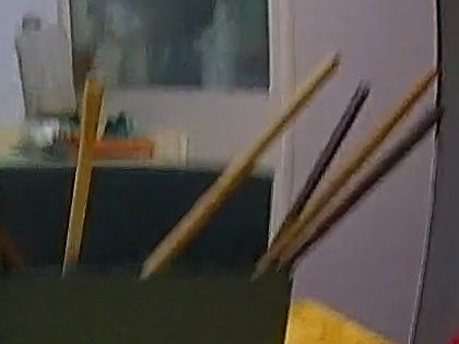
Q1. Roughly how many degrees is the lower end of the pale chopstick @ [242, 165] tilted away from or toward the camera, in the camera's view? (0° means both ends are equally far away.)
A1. 0°

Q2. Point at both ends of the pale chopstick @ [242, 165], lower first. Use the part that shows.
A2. [145, 277] and [339, 56]

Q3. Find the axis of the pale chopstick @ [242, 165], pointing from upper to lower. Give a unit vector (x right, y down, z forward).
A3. (-0.65, 0.76, 0.02)

